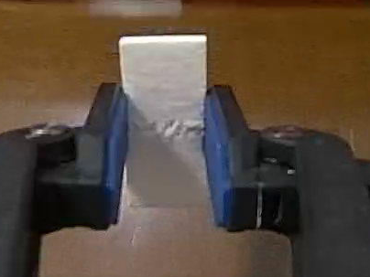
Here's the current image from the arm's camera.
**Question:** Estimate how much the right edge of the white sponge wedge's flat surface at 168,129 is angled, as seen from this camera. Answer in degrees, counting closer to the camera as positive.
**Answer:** 5

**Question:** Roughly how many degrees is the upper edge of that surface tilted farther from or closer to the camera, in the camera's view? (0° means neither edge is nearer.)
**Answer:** Closer to the camera by 14°.

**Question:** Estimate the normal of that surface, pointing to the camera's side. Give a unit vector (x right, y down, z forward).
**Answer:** x=-0.06, y=0.26, z=-0.96

